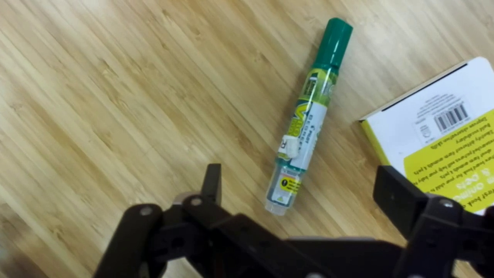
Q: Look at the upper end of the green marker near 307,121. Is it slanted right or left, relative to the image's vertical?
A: Right.
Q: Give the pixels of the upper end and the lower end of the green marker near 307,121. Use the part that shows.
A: 343,19 and 274,214
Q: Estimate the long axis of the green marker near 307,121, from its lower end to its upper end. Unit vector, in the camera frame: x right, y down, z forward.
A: x=0.34, y=-0.94, z=0.02
